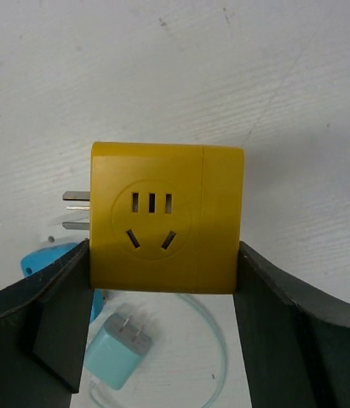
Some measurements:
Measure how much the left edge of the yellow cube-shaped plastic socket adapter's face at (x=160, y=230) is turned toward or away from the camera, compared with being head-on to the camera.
4° away.
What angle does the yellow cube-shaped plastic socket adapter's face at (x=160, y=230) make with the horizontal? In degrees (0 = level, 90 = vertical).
12°.
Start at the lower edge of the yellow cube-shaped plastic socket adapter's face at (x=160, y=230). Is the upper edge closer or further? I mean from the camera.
Closer.
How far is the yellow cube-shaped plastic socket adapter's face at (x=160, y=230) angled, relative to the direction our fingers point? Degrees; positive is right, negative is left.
-4
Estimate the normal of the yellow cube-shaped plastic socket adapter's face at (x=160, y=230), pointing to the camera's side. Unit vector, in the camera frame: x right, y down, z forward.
(-0.03, 0.11, -0.99)
